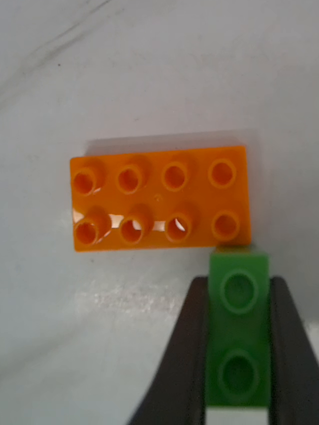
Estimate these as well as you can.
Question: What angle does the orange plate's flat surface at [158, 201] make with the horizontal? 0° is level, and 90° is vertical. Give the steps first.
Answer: Normal (right, down, forward): x=-0.30, y=0.24, z=-0.92
Up: x=-0.30, y=0.24, z=-0.92
Result: 0 degrees

